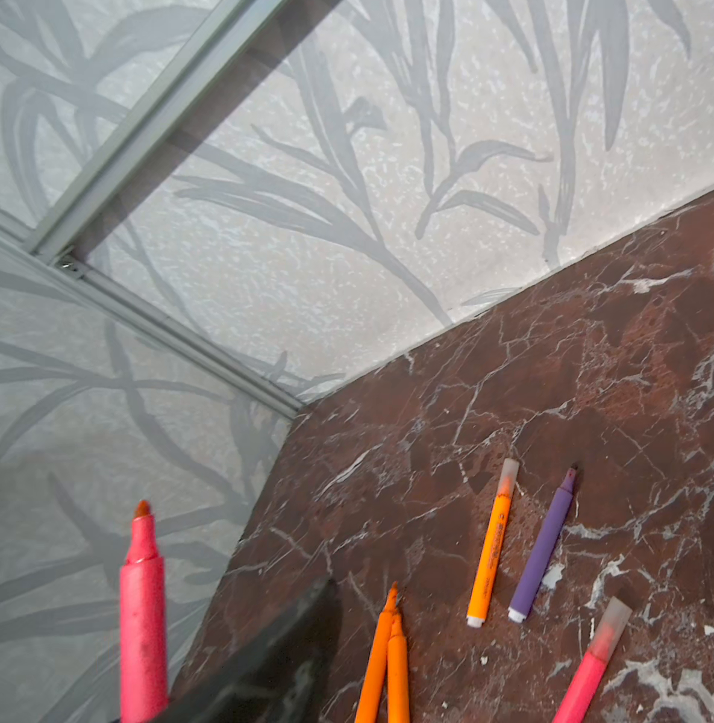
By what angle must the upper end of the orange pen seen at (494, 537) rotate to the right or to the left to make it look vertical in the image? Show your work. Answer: Ends: upper (511, 459); lower (474, 627)
Result: Turn it 13 degrees to the left
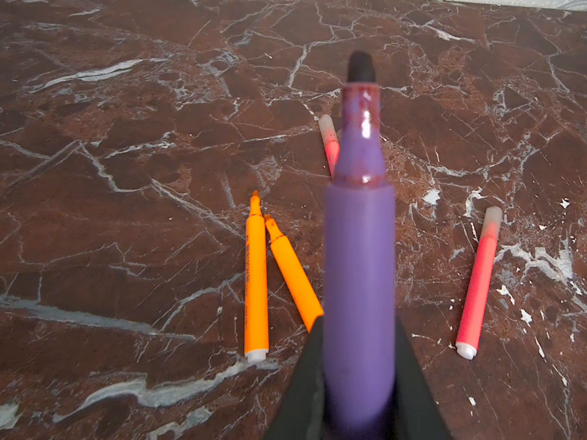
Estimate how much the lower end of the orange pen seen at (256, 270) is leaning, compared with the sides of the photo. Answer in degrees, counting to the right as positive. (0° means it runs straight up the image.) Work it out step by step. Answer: Ends: lower (257, 362); upper (255, 191)
Result: 1
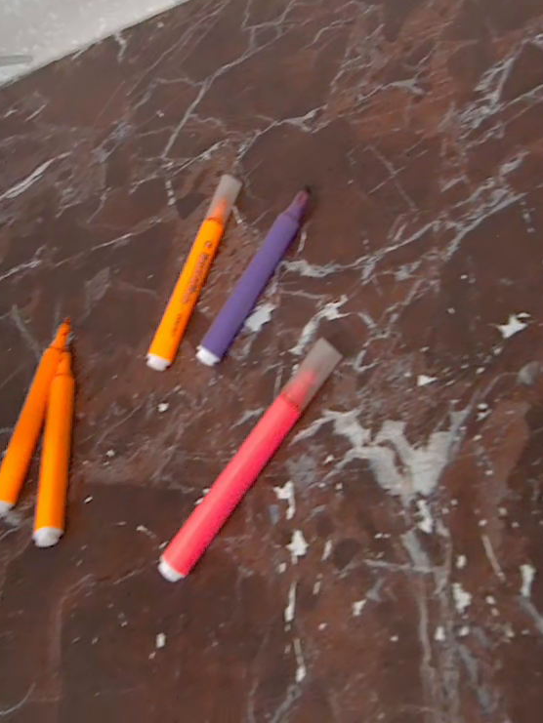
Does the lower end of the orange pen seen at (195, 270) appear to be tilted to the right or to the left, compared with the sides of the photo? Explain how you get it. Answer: Ends: lower (155, 369); upper (232, 177)
Result: To the left
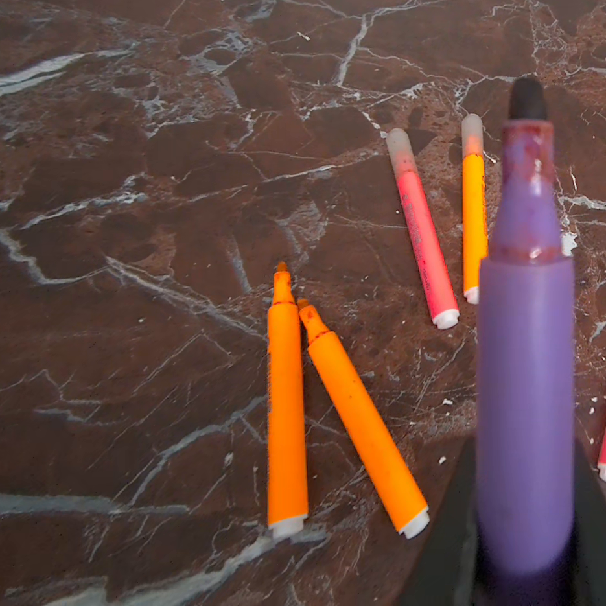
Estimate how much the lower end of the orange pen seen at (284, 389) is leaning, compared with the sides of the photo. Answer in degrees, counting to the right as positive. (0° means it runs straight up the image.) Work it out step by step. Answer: Ends: lower (288, 536); upper (281, 262)
Result: 1
